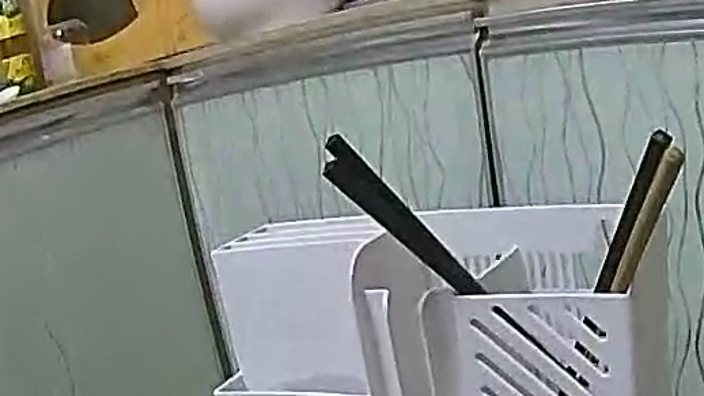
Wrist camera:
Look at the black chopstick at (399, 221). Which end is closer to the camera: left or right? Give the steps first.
Ends: left (320, 145); right (478, 297)
Axis, right to left (right, down, forward): x=-0.69, y=-0.66, z=-0.29
Result: The left end.
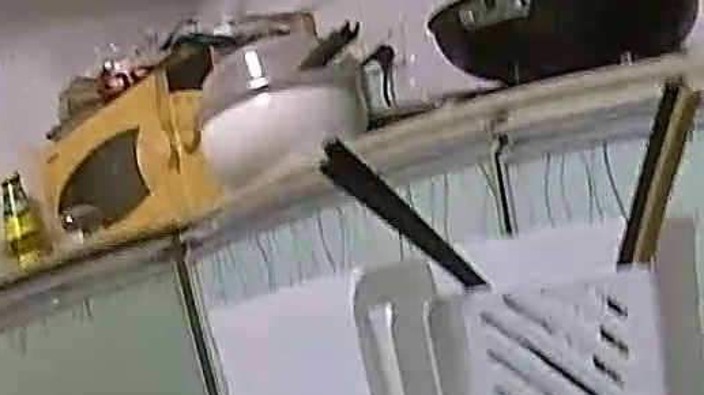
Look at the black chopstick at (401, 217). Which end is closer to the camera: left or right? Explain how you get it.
Ends: right (482, 289); left (319, 149)
Axis, left to right (right, down, forward): x=0.74, y=0.67, z=0.10
Result: The left end.
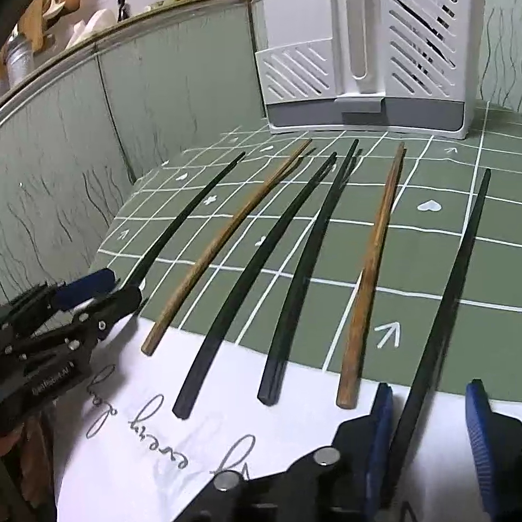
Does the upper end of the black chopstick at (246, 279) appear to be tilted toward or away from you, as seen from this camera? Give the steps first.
Ends: upper (336, 153); lower (178, 417)
Axis, lower to upper (right, down, forward): x=0.45, y=-0.69, z=0.57
Result: Away from me.
